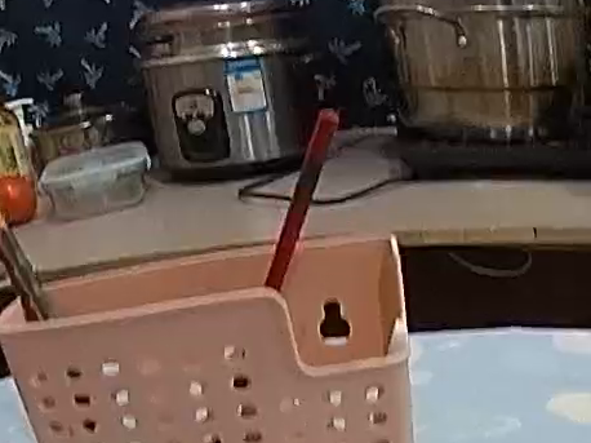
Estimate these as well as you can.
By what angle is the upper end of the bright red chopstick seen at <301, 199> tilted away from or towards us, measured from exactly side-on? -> towards by 16 degrees
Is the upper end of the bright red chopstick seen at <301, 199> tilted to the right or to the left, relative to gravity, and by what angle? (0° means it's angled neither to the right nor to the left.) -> right by 26 degrees
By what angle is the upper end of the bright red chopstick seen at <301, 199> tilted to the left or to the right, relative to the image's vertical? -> right by 18 degrees
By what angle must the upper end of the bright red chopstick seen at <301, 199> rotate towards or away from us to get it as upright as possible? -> turn it away from us by 5 degrees
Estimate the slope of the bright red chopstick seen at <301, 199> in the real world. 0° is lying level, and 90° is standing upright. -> 64 degrees
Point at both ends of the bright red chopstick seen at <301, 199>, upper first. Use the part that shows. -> <330, 109> and <272, 289>
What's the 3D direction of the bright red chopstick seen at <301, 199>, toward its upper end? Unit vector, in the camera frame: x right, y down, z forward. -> [0.29, -0.91, -0.31]
